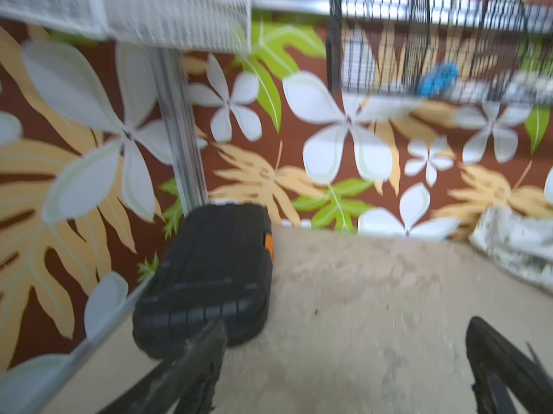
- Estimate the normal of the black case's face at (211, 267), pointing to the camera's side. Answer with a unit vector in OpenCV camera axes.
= [-0.05, -0.87, -0.49]
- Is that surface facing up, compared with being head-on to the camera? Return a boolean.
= True
